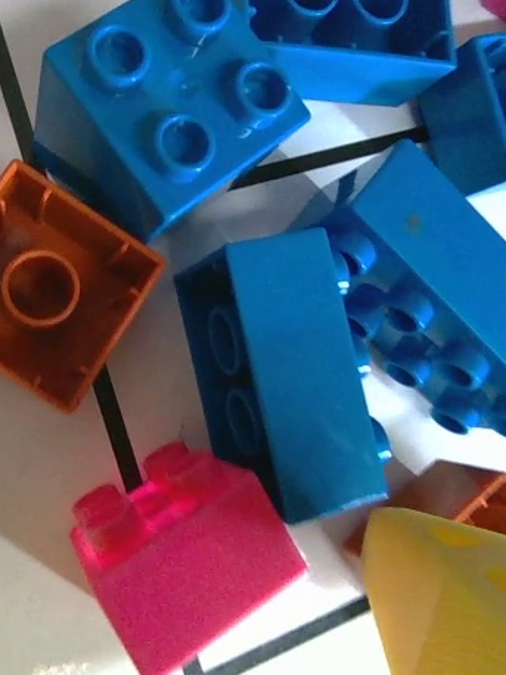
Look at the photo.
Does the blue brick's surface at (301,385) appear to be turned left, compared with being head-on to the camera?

nope

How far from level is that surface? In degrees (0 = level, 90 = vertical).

1°

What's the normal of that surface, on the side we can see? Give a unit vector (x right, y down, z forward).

[0.38, -0.07, -0.92]

